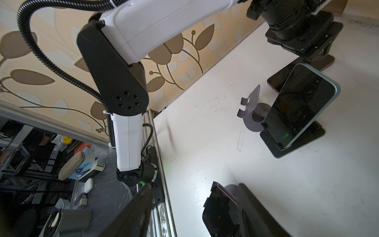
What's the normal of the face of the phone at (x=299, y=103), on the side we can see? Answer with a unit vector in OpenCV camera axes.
(-0.97, 0.19, -0.13)

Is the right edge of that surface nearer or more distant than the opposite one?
nearer

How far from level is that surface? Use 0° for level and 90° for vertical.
58°

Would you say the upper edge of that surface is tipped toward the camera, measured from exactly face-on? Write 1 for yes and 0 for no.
1

